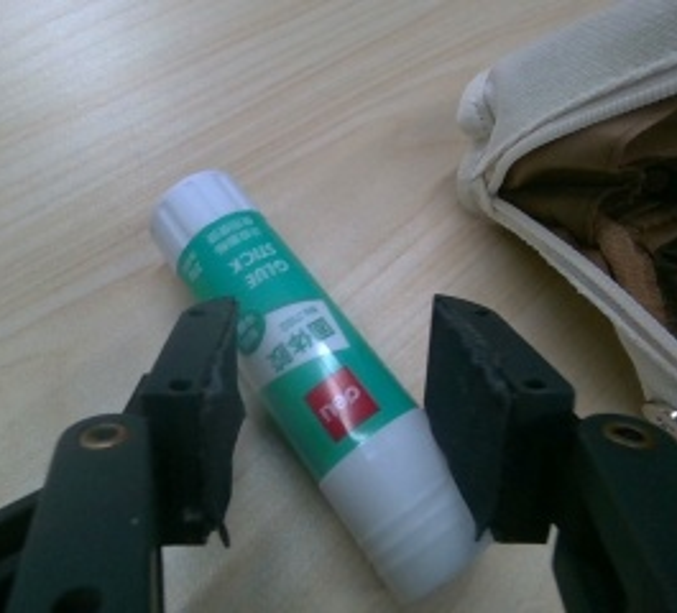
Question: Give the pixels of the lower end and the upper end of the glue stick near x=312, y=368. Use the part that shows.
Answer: x=455, y=575 and x=183, y=180

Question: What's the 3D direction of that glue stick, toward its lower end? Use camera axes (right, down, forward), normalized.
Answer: [0.57, 0.76, -0.31]

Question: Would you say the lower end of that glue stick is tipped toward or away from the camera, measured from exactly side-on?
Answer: toward

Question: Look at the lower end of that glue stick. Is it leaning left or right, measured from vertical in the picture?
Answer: right

